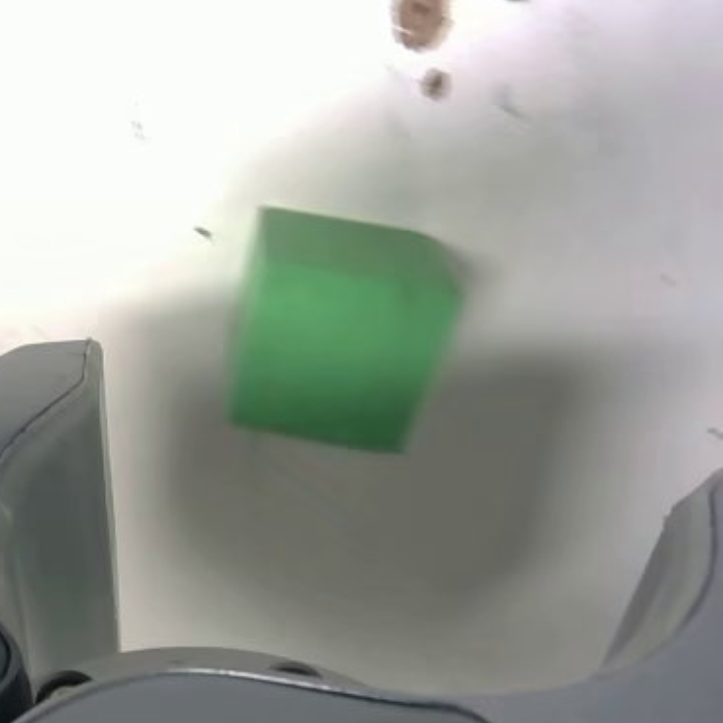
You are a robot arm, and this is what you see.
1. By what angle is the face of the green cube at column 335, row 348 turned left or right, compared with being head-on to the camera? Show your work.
Normal (right, down, forward): [0.09, 0.44, -0.89]
Result: right by 4 degrees
